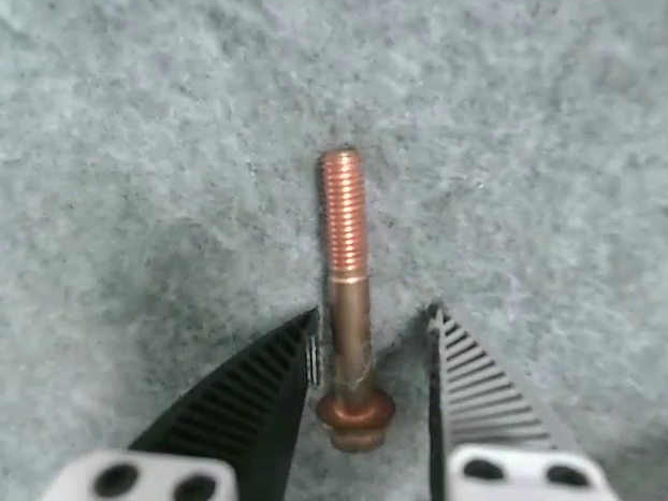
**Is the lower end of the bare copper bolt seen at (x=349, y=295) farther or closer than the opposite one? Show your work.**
Ends: lower (x=358, y=452); upper (x=341, y=149)
Axis, upper to lower (right, down, forward): [0.06, 0.96, 0.29]
Result: farther

